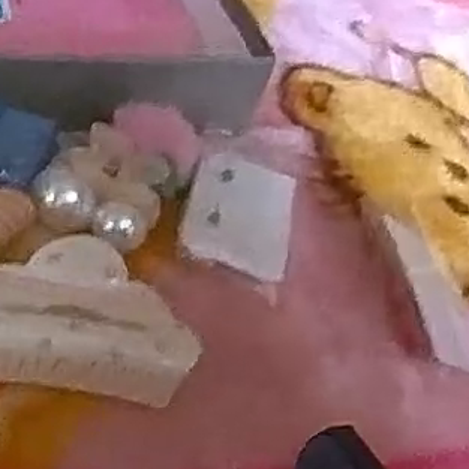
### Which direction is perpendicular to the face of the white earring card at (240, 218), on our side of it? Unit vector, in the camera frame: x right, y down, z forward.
(0.39, -0.66, -0.65)

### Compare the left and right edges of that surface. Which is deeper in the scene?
right

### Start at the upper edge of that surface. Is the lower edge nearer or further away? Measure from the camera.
nearer

